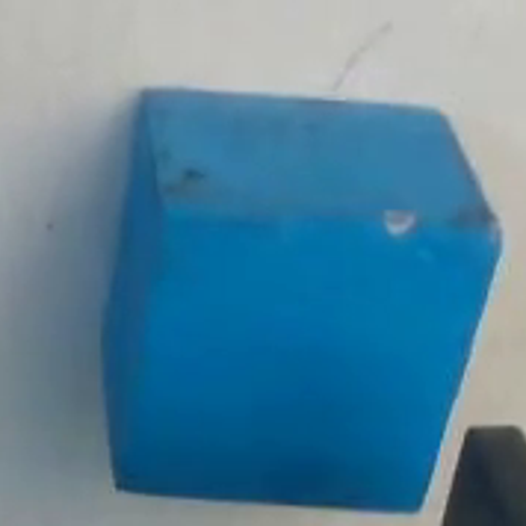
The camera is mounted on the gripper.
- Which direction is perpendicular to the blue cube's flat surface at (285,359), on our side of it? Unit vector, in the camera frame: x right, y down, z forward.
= x=0.07, y=0.42, z=-0.90
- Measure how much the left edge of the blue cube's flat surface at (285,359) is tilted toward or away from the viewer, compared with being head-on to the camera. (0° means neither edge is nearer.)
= Toward the viewer by 5°.
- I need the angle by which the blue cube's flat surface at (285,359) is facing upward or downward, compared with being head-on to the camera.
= Downward by 28°.
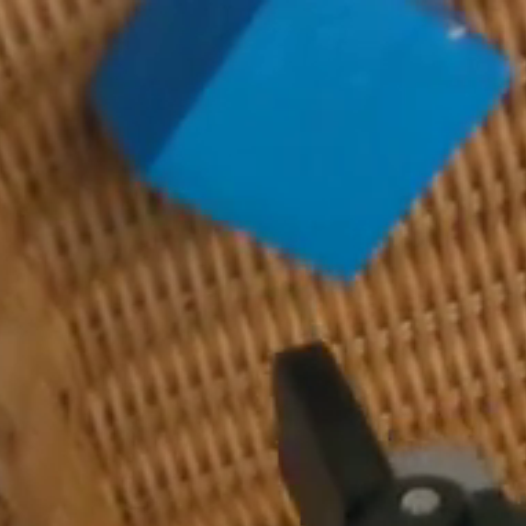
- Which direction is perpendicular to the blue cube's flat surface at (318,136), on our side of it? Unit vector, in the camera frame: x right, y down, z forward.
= x=0.28, y=0.49, z=-0.83
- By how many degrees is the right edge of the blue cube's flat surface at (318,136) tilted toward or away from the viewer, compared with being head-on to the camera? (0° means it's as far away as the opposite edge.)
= Away from the viewer by 20°.
